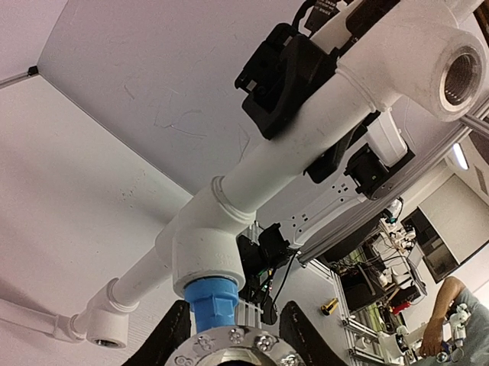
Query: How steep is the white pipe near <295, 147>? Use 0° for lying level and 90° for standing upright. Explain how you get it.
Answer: Ends: left <231, 203>; right <358, 90>
Axis, right to left (right, down, forward): x=-0.69, y=0.61, z=0.39
Up: x=0.66, y=-0.63, z=-0.41
Result: 88 degrees
